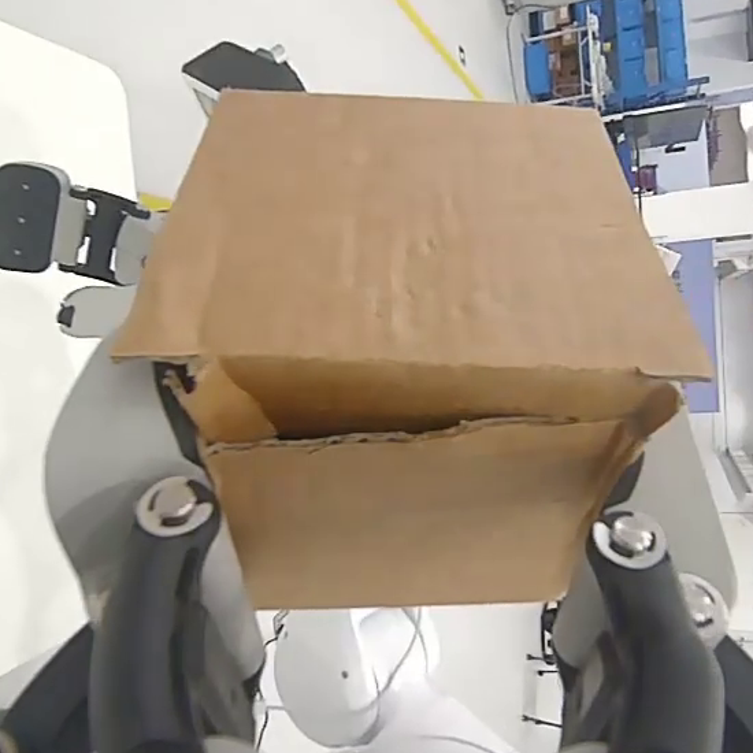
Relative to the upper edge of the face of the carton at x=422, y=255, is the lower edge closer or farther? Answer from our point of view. Closer
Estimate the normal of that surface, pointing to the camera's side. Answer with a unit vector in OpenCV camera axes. [0.00, -0.63, -0.77]
